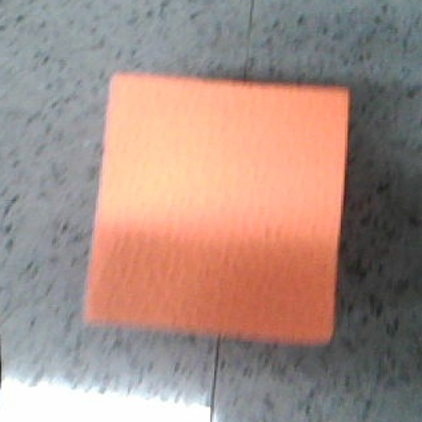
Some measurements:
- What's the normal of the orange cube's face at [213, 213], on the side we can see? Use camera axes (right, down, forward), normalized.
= x=-0.05, y=-0.09, z=-0.99
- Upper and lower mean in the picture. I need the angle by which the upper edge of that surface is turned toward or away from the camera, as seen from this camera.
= away from the camera by 5°
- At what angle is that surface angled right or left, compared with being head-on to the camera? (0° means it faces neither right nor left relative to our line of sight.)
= left by 2°
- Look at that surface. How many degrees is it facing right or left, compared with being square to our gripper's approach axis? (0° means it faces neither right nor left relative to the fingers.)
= left by 2°
